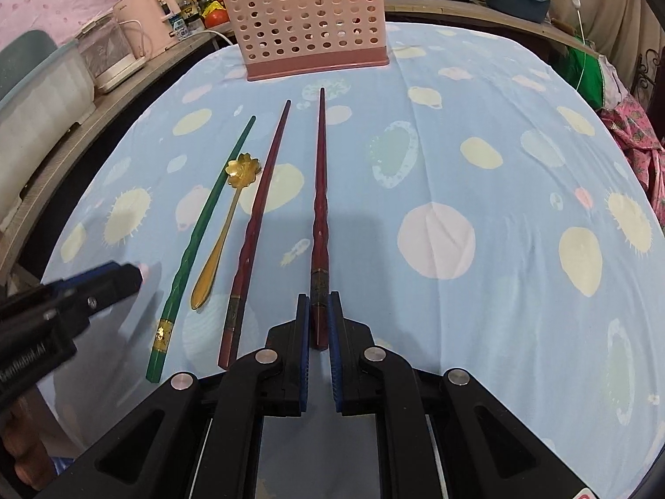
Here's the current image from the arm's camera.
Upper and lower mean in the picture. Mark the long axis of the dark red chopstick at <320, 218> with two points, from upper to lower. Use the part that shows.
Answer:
<322, 88> and <318, 350>
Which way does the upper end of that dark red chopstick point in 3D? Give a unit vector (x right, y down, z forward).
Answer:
x=-0.01, y=-0.86, z=0.51
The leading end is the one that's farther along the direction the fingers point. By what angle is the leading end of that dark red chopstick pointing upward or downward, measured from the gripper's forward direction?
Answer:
41° up.
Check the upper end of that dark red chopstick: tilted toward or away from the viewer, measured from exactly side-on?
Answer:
Away.
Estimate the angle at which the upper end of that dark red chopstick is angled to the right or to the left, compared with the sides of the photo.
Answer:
1° right.
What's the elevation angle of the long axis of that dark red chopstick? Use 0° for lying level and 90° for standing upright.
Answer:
1°.
